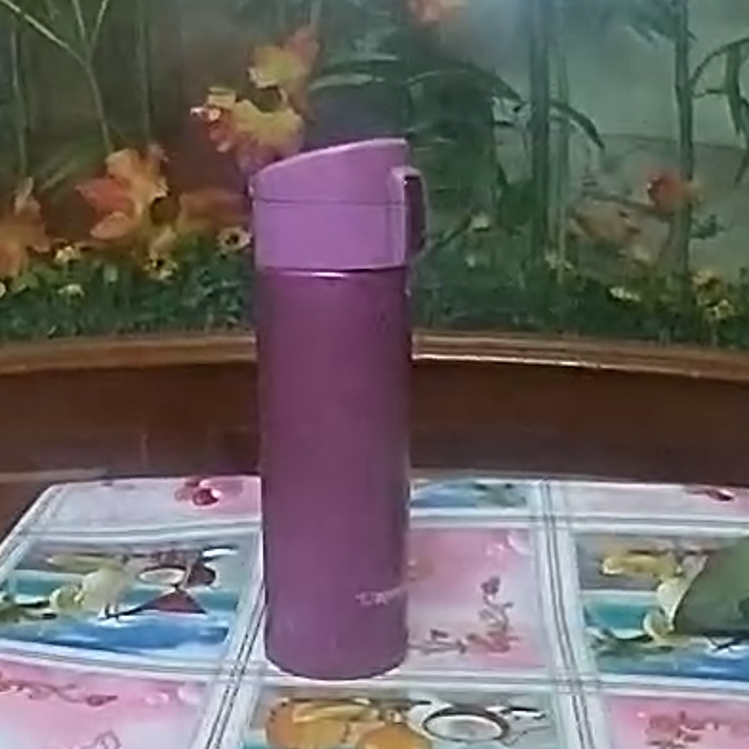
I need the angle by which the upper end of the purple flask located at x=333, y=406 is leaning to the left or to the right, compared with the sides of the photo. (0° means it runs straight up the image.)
1 deg right

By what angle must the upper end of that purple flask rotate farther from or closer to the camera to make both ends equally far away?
turn it 15 deg farther from the camera

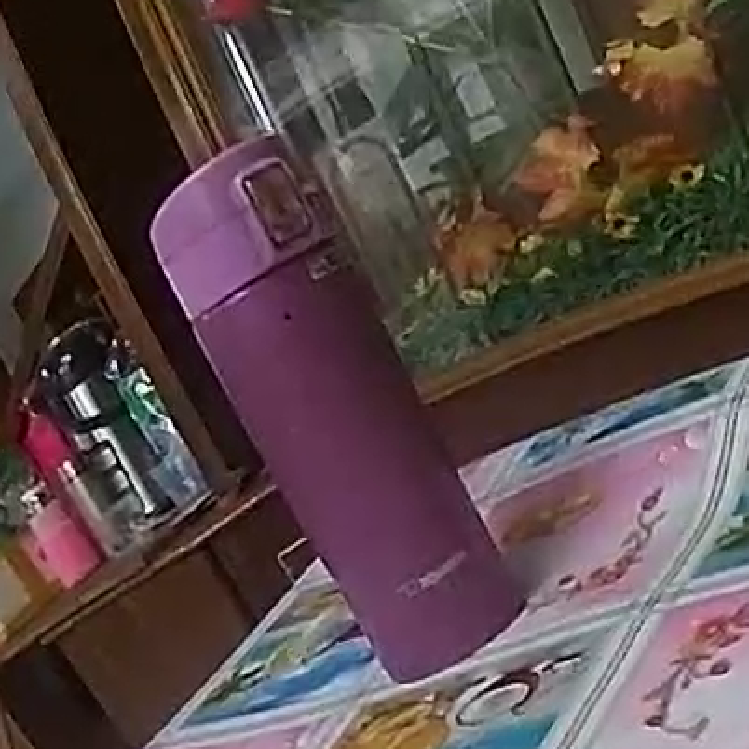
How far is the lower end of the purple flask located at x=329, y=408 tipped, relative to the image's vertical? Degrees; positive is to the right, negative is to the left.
27

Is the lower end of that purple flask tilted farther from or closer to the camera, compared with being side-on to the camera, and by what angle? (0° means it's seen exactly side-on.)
7 deg farther

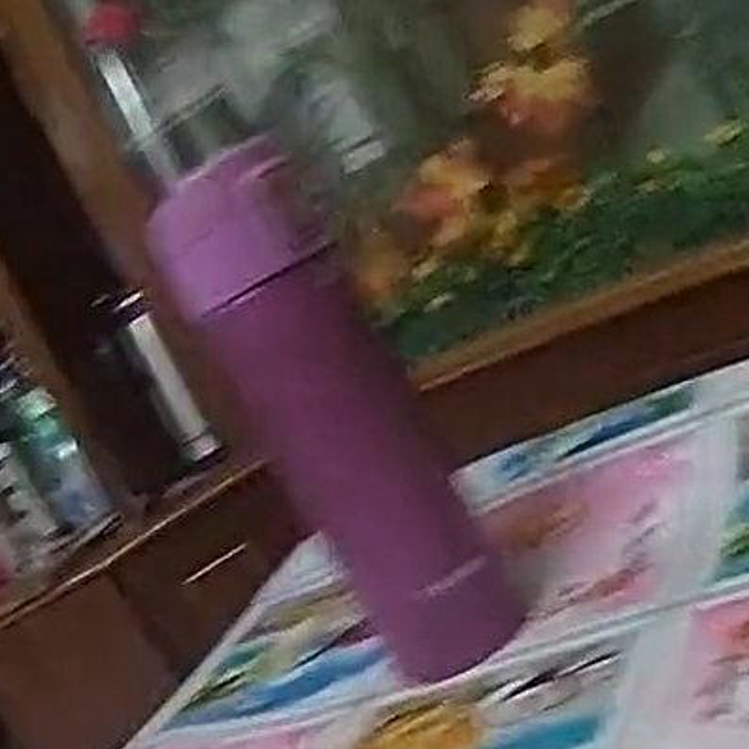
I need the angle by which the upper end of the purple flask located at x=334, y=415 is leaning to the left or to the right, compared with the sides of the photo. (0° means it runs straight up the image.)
30 deg left

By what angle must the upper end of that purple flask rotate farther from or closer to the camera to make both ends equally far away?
turn it 10 deg farther from the camera

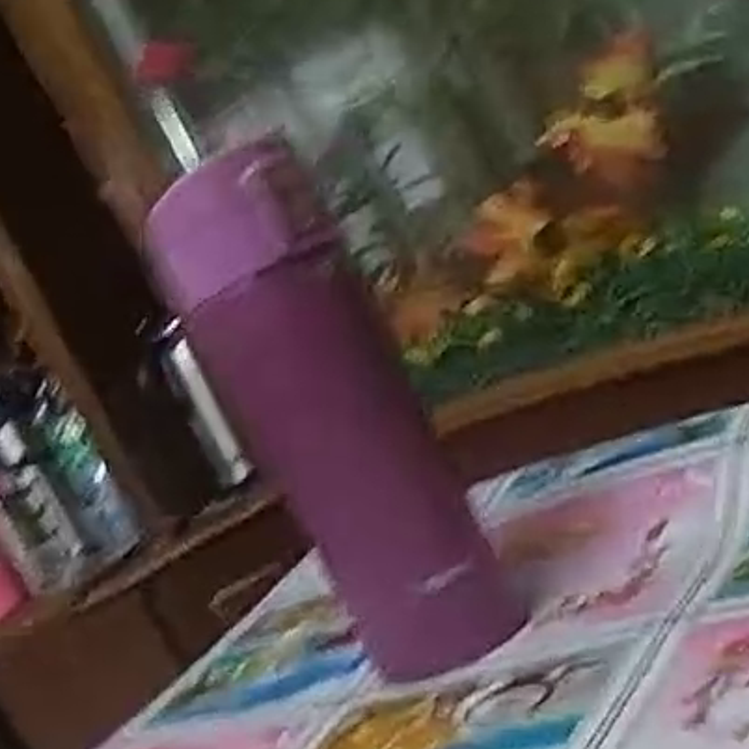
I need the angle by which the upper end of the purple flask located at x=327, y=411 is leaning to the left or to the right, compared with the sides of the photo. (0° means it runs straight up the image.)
29 deg left

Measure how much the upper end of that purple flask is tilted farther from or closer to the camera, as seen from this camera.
5 deg closer

